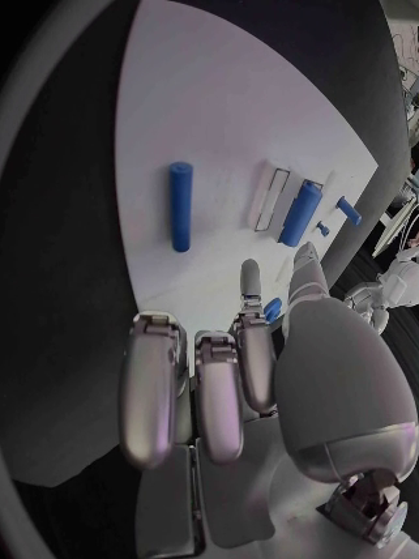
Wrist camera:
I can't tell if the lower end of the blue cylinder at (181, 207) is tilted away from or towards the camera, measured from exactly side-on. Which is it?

away

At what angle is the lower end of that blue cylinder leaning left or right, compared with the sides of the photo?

right by 1 deg

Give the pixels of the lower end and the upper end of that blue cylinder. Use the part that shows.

(182, 251) and (181, 162)

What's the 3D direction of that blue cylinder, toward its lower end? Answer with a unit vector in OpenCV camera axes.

[-0.02, 0.67, 0.74]

